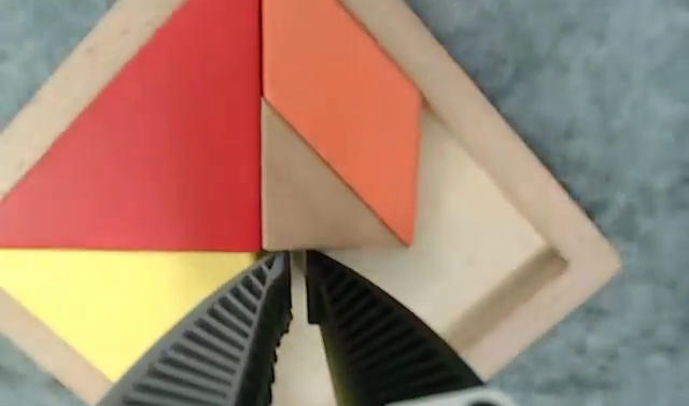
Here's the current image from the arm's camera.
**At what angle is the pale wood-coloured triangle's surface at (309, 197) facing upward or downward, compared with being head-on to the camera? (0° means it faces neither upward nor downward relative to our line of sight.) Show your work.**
Normal (right, down, forward): x=0.03, y=0.20, z=-0.98
Result: down by 11 degrees

